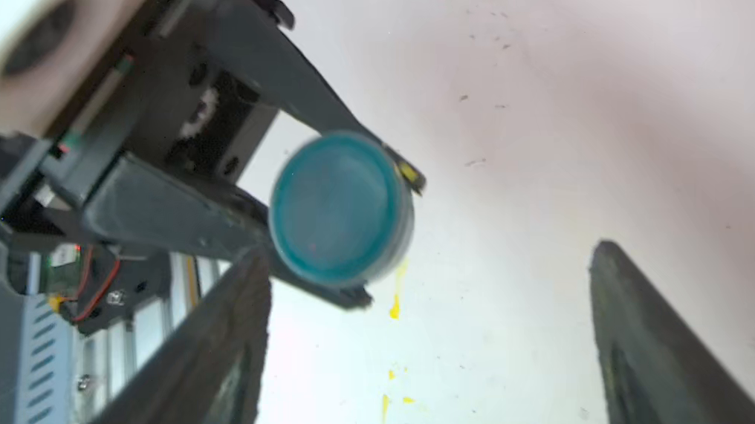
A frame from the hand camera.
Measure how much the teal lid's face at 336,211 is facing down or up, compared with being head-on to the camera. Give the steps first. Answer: Normal (right, down, forward): [-0.19, -0.12, -0.97]
Result: Up by 8°
